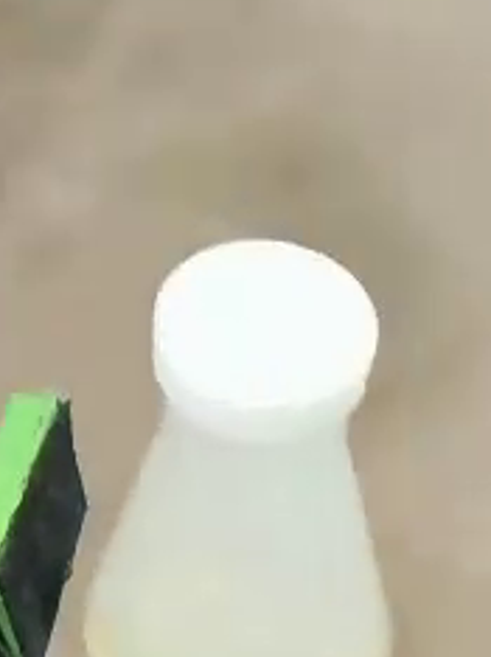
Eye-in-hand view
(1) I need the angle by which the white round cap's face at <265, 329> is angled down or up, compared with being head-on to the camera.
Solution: 43° up
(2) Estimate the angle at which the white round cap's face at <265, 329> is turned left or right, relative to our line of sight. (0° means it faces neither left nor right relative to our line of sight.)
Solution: 5° right
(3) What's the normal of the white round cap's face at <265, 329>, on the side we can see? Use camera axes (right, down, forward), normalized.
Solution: (0.06, -0.68, -0.73)
